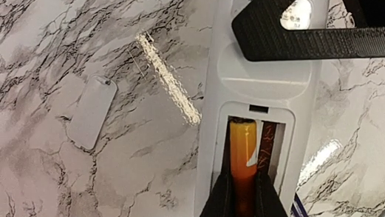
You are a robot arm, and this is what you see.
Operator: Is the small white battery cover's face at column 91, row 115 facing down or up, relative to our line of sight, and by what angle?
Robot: 5° up
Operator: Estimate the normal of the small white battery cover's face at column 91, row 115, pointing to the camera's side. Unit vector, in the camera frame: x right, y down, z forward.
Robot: x=-0.02, y=-0.10, z=-0.99
